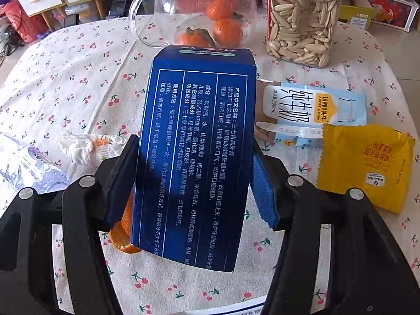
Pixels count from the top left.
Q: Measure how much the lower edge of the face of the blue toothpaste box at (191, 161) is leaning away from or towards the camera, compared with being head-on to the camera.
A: 3° away
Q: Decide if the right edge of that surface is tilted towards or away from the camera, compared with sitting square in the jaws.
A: towards
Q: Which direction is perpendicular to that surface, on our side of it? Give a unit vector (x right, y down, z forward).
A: (-0.06, 0.04, -1.00)
